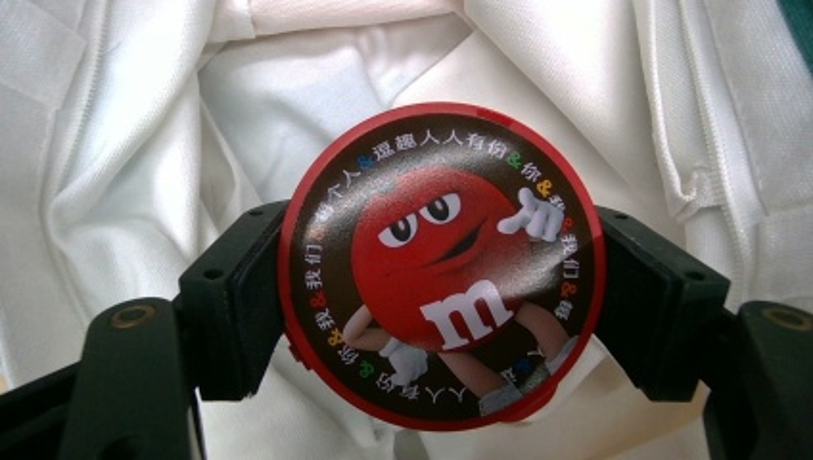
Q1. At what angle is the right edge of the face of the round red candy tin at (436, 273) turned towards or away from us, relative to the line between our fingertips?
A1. 0 degrees

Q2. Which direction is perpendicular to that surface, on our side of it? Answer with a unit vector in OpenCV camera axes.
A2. [0.00, -0.01, -1.00]

